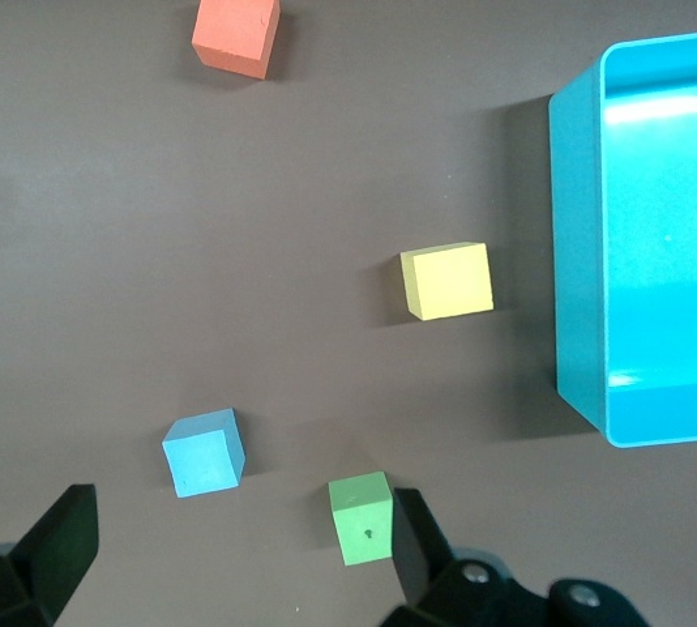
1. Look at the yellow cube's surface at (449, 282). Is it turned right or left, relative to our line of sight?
Right
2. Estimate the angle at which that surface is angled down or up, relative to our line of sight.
8 degrees down
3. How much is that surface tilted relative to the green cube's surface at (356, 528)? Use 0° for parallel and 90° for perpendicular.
1 degree
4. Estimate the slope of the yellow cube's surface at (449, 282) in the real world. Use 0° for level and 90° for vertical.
2 degrees
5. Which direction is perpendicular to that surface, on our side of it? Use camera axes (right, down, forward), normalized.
[0.08, 0.18, -0.98]
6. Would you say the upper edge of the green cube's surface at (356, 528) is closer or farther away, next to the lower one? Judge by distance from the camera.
Closer
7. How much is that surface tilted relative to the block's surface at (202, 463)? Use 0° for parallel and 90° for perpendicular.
0 degrees
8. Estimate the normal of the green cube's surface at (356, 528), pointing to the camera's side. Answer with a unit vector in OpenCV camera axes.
[0.08, 0.16, -0.98]
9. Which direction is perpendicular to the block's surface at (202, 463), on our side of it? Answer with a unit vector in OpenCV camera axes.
[0.08, 0.16, -0.98]
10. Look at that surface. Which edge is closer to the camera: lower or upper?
Upper
